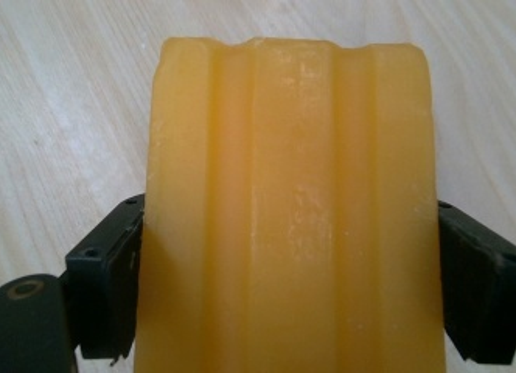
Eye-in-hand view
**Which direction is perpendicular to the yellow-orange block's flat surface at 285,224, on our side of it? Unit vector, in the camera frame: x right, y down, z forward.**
[0.04, -0.14, -0.99]

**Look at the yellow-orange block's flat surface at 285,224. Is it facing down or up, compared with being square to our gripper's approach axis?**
Up.

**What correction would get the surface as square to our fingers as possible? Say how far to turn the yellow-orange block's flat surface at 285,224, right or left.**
0 degrees.

